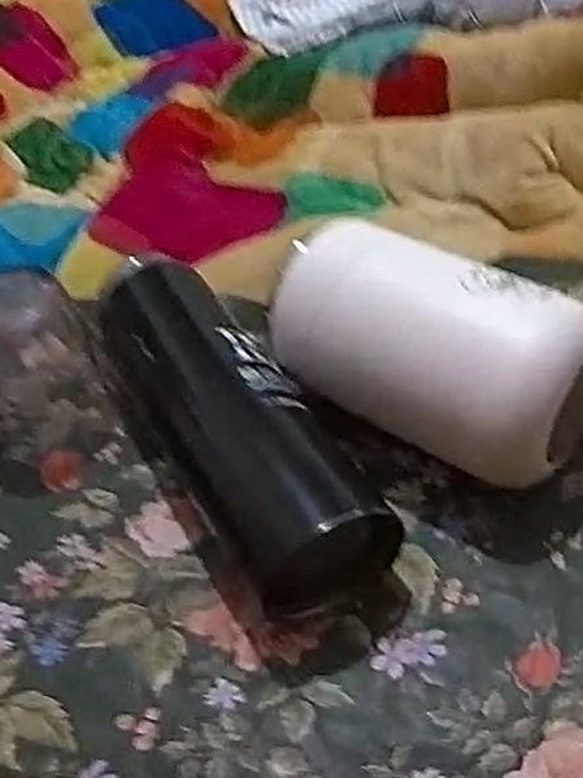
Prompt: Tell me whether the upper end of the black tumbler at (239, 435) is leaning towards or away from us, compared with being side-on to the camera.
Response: away

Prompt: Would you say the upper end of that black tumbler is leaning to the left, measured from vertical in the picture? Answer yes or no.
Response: yes

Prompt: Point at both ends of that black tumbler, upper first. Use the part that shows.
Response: (129, 266) and (354, 600)

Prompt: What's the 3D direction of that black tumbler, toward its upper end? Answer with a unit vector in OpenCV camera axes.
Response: [-0.47, -0.60, 0.65]

